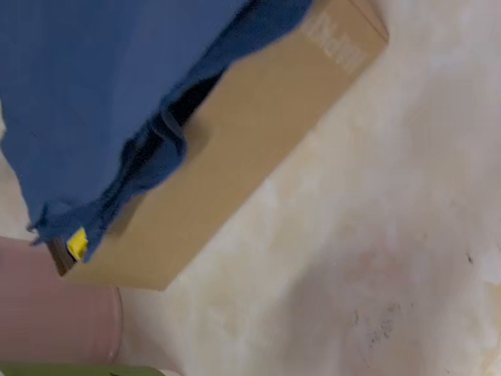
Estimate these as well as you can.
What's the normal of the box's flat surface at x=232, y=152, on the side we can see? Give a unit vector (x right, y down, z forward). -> x=0.37, y=0.75, z=-0.55
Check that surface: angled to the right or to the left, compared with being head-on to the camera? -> Right.
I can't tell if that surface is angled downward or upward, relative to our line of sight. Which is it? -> Down.
